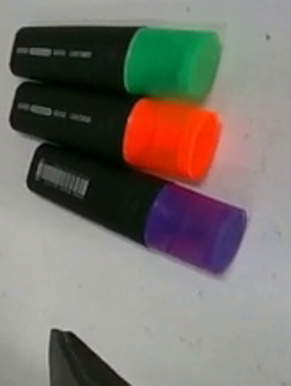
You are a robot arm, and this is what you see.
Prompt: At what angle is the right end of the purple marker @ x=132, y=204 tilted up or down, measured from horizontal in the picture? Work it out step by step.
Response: Ends: right x=238, y=248; left x=31, y=163
Result: down by 23 deg

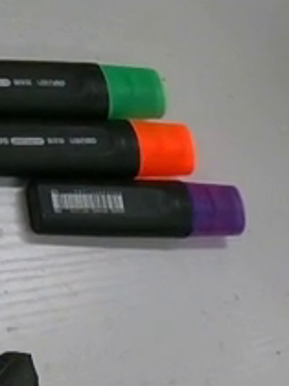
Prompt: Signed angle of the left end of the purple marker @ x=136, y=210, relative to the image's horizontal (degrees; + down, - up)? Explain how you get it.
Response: Ends: left x=26, y=209; right x=244, y=210
Result: 0

